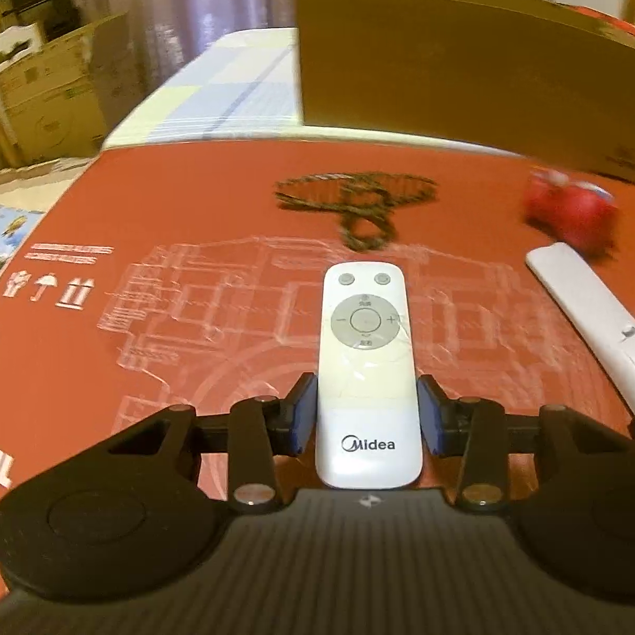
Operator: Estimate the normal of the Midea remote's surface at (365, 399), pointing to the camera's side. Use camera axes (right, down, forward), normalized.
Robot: (-0.11, -0.59, -0.80)
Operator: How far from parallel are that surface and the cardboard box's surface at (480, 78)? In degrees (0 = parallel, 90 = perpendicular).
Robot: 88°.
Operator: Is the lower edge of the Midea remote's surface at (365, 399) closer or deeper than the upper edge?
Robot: Closer.
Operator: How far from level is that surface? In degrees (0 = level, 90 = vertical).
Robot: 2°.
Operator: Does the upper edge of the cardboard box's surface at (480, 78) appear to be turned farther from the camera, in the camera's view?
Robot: No.
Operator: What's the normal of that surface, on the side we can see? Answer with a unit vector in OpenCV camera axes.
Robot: (-0.23, 0.82, -0.52)
